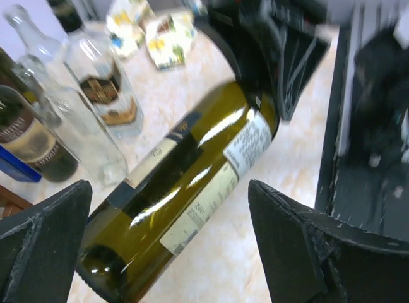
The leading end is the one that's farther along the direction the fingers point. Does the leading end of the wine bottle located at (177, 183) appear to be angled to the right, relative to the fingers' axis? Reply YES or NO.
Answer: YES
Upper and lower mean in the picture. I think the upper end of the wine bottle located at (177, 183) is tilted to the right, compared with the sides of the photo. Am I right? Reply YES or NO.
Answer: YES
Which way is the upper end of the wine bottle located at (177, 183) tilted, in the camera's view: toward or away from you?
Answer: Away.
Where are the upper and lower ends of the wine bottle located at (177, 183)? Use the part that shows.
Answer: (258, 85) and (92, 288)
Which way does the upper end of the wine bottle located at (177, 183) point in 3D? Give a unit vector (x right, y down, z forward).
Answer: [0.59, -0.73, 0.34]
